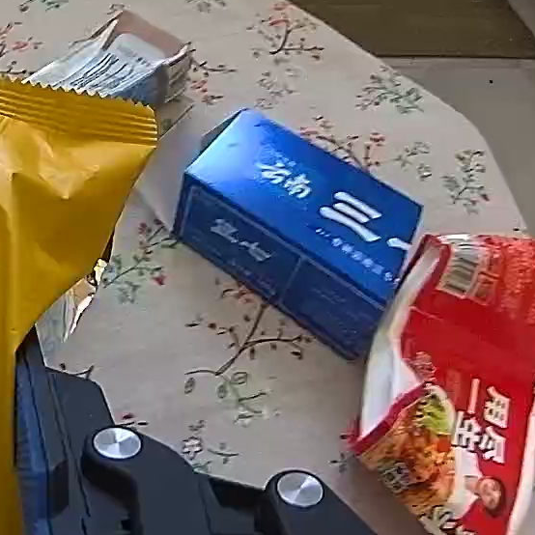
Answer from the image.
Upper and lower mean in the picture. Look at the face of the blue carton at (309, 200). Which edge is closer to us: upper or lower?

The lower edge

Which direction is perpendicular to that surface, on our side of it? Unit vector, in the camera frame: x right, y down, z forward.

[0.18, -0.51, -0.84]

